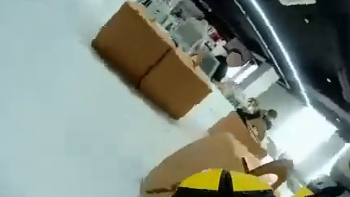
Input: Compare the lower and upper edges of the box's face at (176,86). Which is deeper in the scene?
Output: The lower edge
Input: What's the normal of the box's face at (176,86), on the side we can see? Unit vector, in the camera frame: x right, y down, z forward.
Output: (0.05, 0.52, -0.86)
